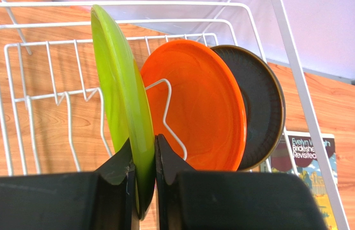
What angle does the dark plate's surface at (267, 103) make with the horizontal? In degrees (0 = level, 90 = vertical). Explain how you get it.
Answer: Normal (right, down, forward): (-0.40, -0.05, -0.91)
Up: (0.43, -0.15, -0.89)
Result: 50°.
